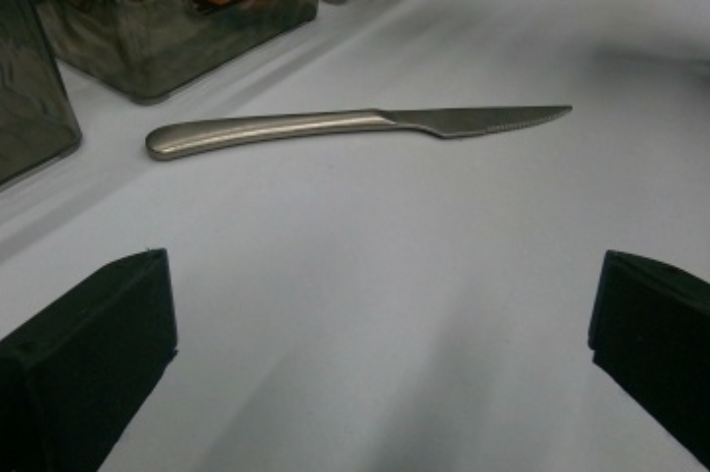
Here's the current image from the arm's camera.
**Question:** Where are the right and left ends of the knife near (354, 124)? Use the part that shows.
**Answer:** (570, 116) and (144, 134)

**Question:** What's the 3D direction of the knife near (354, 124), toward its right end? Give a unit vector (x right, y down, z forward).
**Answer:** x=0.95, y=-0.11, z=0.28

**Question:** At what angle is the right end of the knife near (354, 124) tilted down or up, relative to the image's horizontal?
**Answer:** up by 2 deg

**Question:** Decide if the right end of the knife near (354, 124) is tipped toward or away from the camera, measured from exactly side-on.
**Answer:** away from the camera

